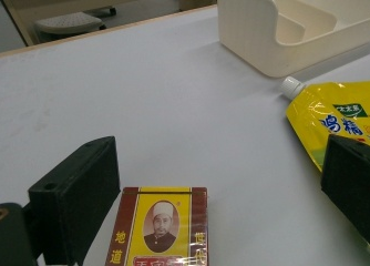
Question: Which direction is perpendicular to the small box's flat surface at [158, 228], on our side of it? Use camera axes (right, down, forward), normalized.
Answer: [-0.02, -0.69, -0.73]

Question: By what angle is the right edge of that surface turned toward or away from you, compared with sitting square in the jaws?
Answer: away by 1 degree

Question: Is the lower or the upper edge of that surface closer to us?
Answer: lower

